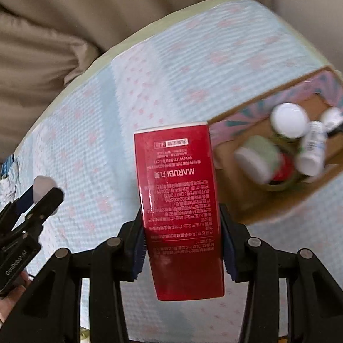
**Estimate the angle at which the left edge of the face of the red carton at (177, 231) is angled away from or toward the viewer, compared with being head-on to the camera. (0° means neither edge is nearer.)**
7 degrees away from the viewer

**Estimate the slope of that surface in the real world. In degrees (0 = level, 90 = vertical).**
17 degrees

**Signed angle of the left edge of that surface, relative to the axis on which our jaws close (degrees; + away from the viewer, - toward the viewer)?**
5

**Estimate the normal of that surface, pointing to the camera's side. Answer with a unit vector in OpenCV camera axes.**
(-0.15, -0.04, -0.99)

